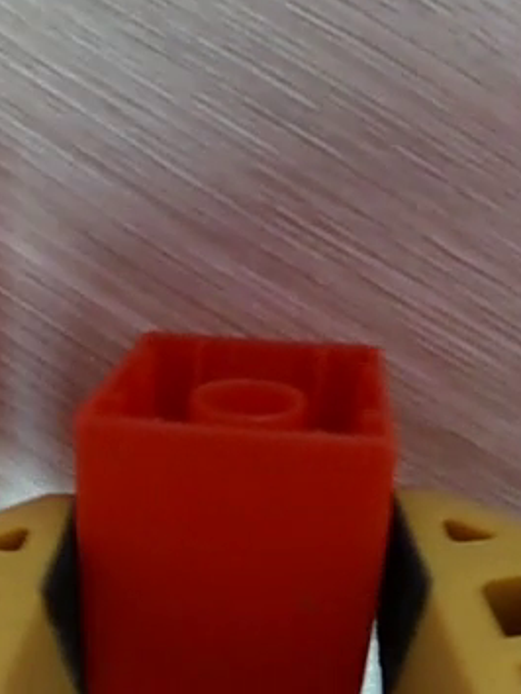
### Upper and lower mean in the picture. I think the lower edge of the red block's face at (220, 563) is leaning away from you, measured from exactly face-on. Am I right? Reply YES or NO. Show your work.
Normal (right, down, forward): x=-0.01, y=0.27, z=-0.96
Result: YES

